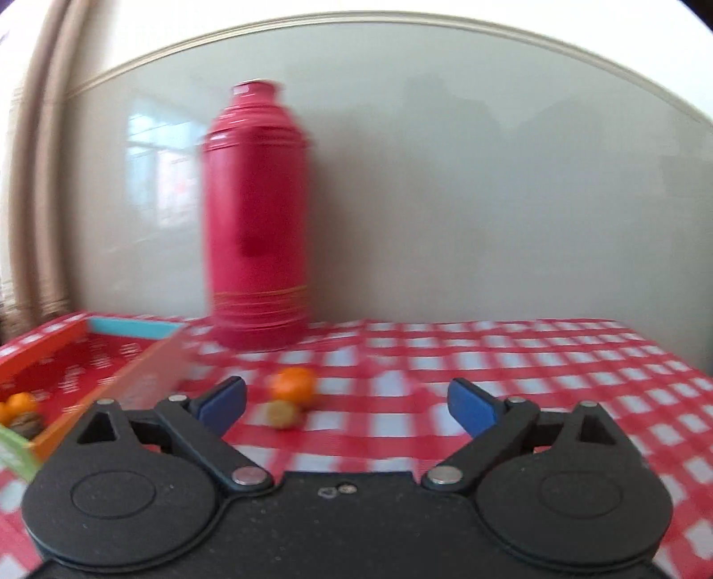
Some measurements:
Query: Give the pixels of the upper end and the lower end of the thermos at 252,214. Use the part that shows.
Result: 252,80 and 264,350
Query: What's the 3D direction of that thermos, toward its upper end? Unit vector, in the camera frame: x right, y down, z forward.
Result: x=-0.01, y=-0.97, z=-0.25
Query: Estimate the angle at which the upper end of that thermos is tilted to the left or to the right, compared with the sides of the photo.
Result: 3° to the left
